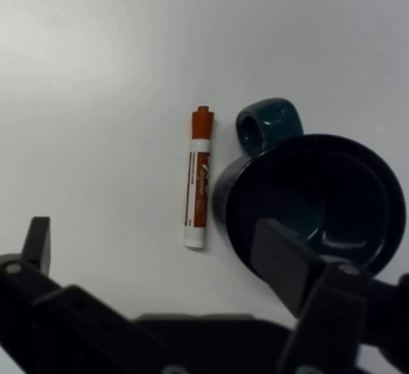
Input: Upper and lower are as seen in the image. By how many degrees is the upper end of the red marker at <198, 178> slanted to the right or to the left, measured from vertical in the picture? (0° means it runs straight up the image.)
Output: 3 degrees right
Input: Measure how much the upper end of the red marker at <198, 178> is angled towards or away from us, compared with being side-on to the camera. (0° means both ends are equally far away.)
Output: 2 degrees towards
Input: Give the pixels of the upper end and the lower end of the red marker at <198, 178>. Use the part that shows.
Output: <201, 106> and <194, 249>
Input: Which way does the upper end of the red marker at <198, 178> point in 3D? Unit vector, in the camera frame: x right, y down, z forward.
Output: [0.04, -1.00, -0.05]
